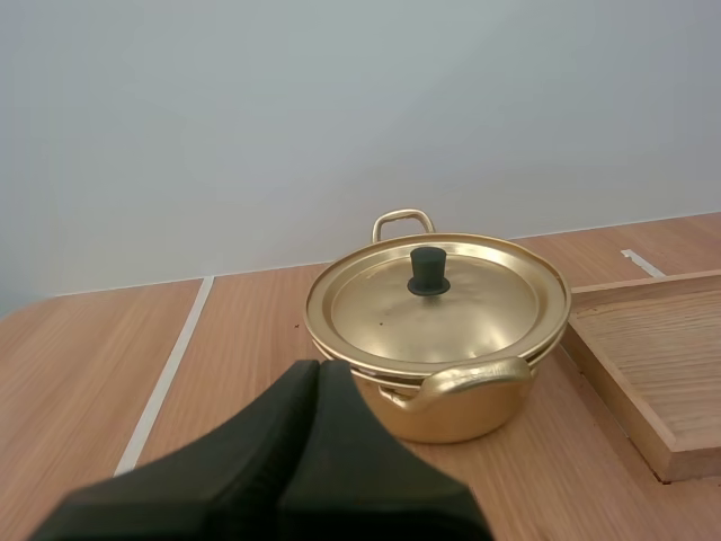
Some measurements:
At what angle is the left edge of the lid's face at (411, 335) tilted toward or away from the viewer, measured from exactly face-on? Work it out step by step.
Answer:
Normal (right, down, forward): [-0.14, -0.85, -0.51]
Result: Away from the viewer by 6°.
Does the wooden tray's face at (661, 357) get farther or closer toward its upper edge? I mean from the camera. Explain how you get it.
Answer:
Normal (right, down, forward): [-0.11, -0.87, -0.49]
Result: Farther.
